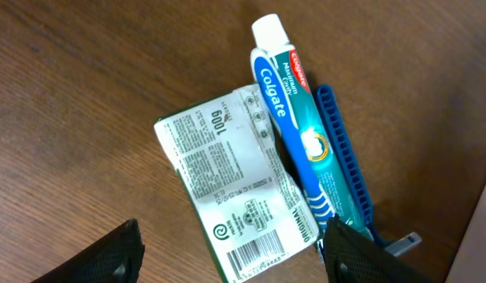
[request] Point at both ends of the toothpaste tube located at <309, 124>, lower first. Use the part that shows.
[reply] <354, 238> and <265, 15>
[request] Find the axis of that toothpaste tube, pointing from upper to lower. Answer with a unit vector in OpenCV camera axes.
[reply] [0.39, 0.92, 0.09]
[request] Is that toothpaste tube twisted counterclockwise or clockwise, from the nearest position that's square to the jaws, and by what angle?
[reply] 25° counterclockwise
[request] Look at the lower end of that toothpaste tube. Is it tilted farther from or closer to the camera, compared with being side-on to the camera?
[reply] farther from the camera
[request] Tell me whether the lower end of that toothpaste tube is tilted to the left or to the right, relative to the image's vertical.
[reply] to the right
